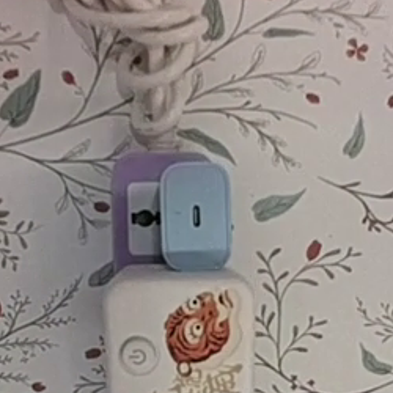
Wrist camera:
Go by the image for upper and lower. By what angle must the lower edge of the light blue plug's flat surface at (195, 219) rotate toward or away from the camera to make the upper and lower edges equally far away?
0°
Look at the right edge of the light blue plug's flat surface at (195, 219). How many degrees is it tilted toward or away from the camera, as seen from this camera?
Away by 6°
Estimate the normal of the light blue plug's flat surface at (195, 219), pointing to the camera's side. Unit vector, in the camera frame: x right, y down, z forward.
(0.11, -0.05, -0.99)
